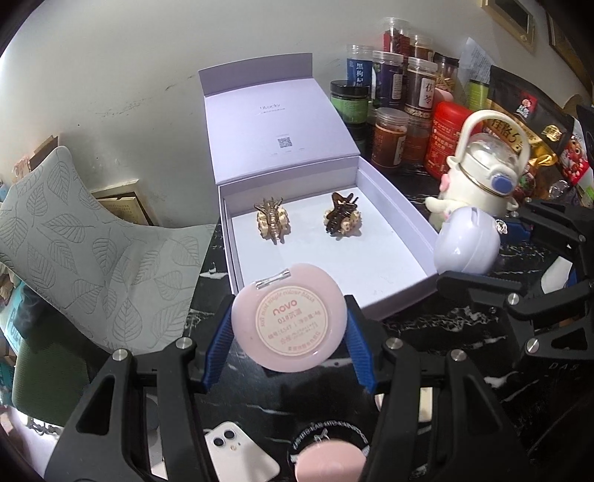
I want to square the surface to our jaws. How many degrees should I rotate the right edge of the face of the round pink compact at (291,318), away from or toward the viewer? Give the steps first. Normal (right, down, forward): (0.07, -0.50, -0.86)
Line between the fingertips: (1.00, 0.01, 0.04)
Result: turn it toward the viewer by 2 degrees
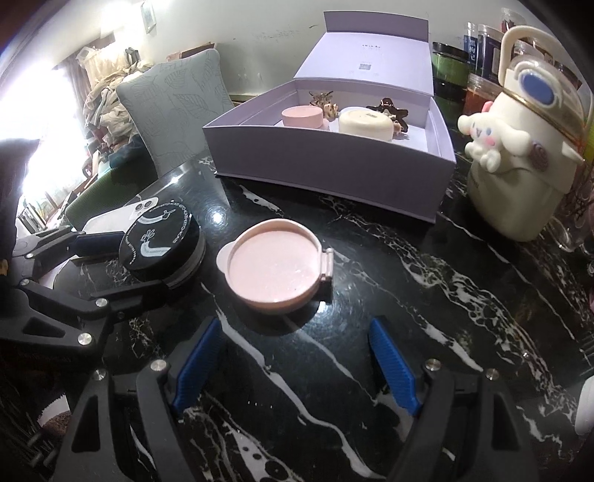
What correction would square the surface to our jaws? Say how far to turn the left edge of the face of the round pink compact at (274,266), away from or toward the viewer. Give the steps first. Normal (right, down, forward): (-0.10, -0.65, -0.75)
Line between the fingertips: (1.00, 0.00, 0.01)
Result: turn it toward the viewer by 6 degrees
